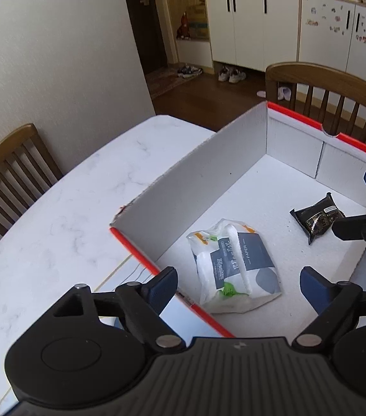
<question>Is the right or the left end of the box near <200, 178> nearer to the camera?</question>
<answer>the left end</answer>
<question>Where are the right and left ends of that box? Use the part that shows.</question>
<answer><273, 113> and <131, 247></answer>
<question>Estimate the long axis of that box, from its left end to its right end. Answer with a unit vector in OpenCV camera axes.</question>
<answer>[0.69, -0.68, 0.24]</answer>
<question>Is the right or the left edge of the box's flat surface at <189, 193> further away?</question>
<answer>the right edge</answer>
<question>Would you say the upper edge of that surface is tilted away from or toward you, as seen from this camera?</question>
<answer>toward me</answer>
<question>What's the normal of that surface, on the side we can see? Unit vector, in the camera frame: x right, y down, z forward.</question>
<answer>[0.66, 0.45, -0.60]</answer>
